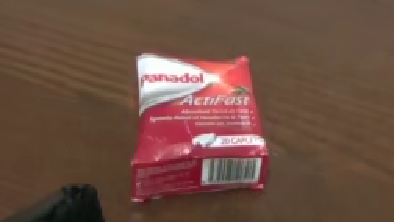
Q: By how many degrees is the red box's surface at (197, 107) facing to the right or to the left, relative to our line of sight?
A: Right by 6°.
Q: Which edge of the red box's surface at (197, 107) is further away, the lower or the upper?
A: Upper.
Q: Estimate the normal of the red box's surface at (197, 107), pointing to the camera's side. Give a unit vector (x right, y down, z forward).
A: [0.07, -0.71, -0.70]
